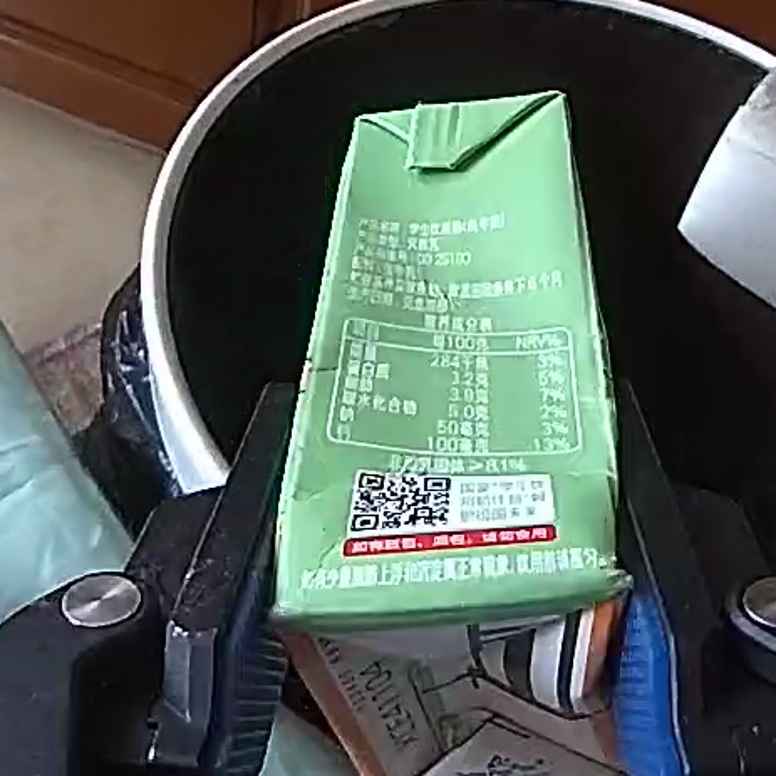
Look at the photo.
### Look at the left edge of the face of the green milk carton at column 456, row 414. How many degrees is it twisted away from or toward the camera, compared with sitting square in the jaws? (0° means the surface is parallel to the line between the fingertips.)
5° away from the camera

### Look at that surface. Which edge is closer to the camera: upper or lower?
the lower edge

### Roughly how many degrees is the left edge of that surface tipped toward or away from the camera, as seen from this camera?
5° away from the camera

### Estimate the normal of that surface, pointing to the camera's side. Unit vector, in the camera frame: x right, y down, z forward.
x=-0.11, y=-0.68, z=-0.72

